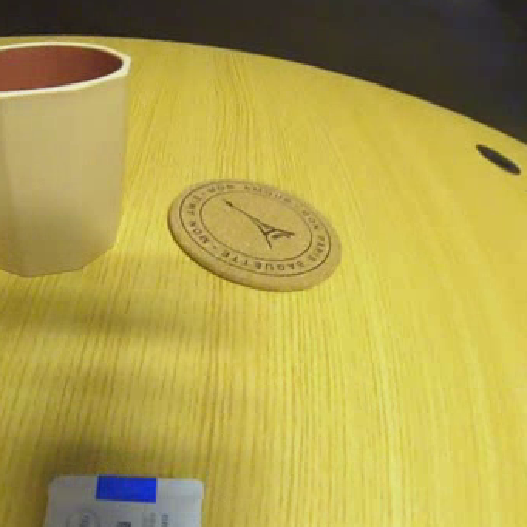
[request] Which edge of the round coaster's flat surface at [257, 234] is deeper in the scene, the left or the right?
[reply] The right edge.
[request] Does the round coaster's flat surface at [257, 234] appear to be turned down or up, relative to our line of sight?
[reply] Up.
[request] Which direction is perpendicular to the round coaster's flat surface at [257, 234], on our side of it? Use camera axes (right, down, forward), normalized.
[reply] [0.27, -0.71, -0.65]
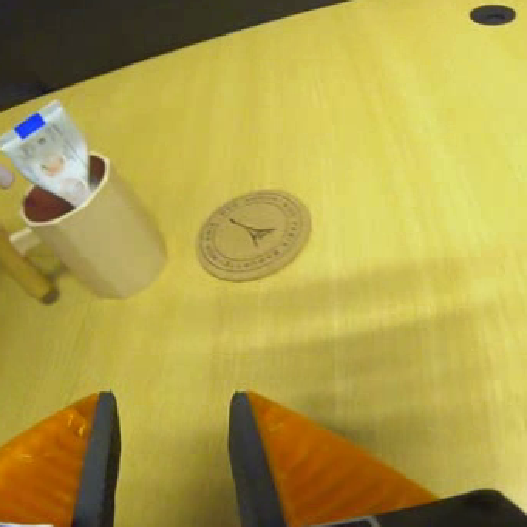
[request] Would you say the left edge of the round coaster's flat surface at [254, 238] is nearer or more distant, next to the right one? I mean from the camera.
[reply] More distant.
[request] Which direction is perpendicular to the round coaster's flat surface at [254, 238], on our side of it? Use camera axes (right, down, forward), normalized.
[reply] [-0.31, -0.59, -0.75]
